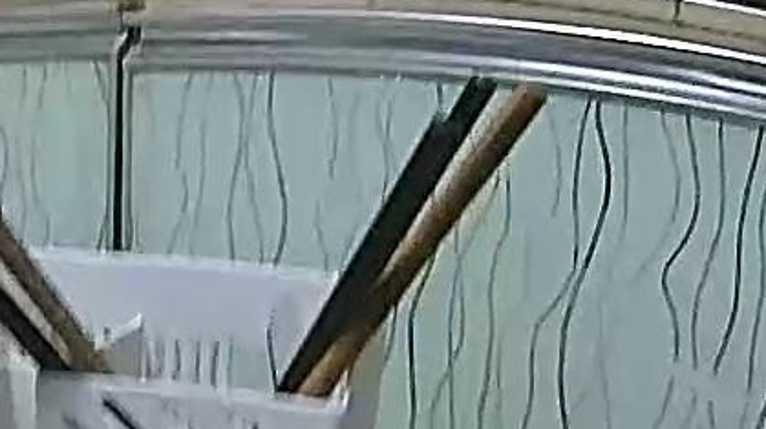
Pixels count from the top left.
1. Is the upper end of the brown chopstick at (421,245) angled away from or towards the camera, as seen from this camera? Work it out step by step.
Ends: upper (534,85); lower (309,407)
Axis, lower to upper (right, down, forward): x=0.52, y=-0.80, z=-0.30
Result: Towards the camera.
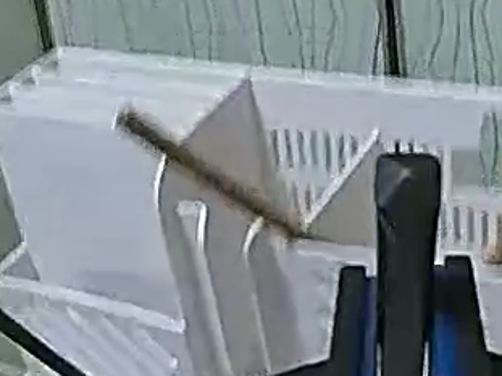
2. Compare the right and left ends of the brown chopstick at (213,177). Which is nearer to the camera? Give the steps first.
Ends: left (118,114); right (308,238)
Axis, right to left (right, down, forward): x=-0.74, y=-0.48, z=-0.48
Result: The left end.
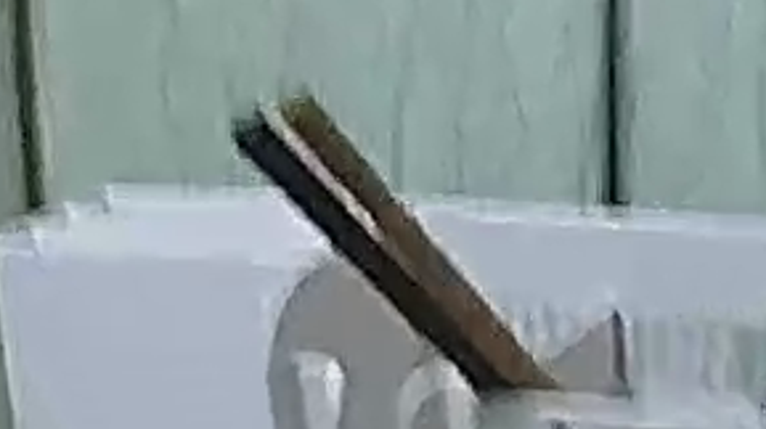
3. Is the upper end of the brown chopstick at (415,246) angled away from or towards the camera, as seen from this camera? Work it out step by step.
Ends: upper (290,99); lower (542,393)
Axis, lower to upper (right, down, forward): x=-0.60, y=-0.70, z=-0.38
Result: Towards the camera.
